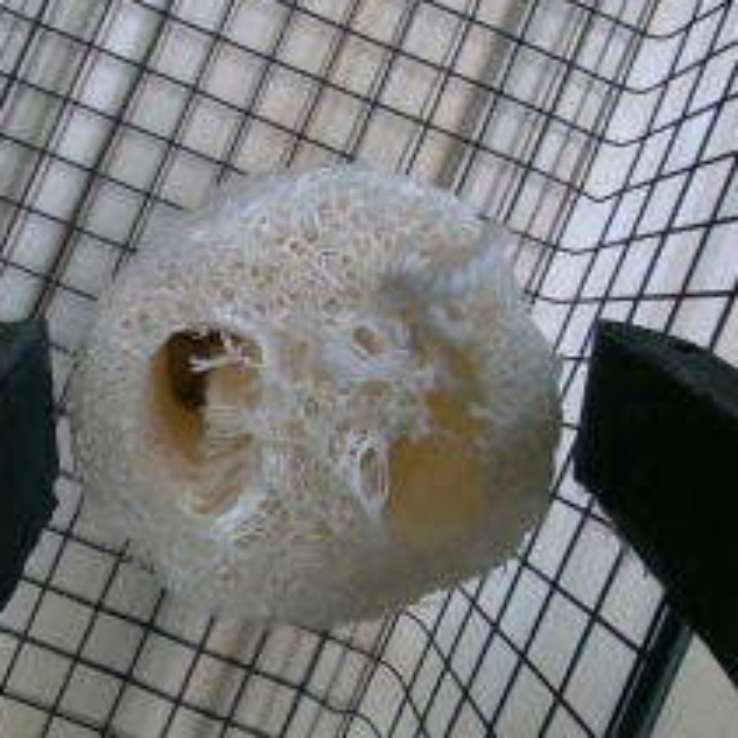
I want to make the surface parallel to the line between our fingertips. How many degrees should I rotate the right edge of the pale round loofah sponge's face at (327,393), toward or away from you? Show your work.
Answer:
Normal (right, down, forward): (0.05, 0.32, -0.94)
Line between the fingertips: (0.99, 0.00, 0.15)
Result: turn it away from me by 5 deg
